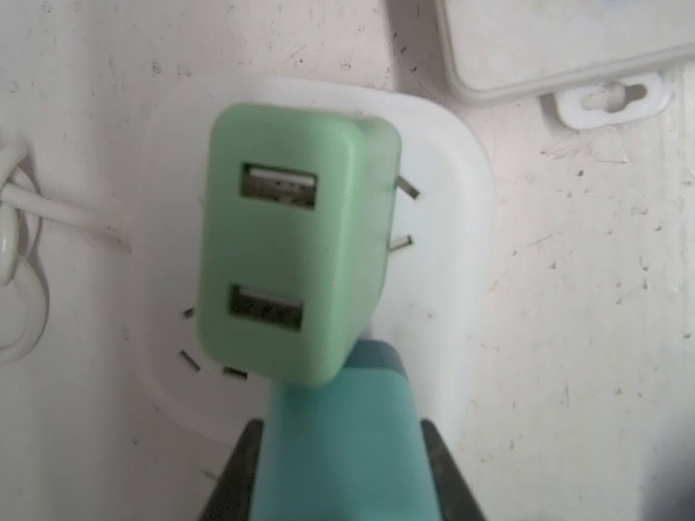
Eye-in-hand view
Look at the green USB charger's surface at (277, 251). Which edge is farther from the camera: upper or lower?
the lower edge

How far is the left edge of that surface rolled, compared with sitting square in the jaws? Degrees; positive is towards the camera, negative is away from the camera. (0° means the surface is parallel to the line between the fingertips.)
-12

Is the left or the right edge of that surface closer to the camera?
the right edge

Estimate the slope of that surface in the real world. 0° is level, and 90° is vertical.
4°

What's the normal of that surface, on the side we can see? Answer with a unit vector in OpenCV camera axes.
x=-0.18, y=0.28, z=-0.94

